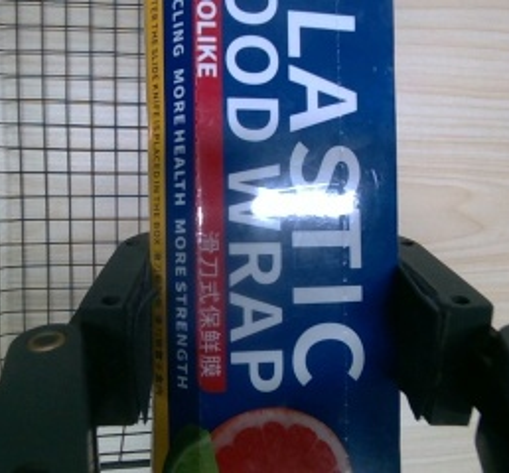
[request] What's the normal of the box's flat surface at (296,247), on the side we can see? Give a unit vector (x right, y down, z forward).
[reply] x=0.22, y=-0.06, z=-0.97
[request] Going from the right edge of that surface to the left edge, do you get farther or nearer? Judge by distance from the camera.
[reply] Nearer.
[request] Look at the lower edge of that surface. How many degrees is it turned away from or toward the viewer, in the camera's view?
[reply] Toward by 2°.
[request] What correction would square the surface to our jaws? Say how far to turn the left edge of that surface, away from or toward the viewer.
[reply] Turn it away from the viewer by 9°.
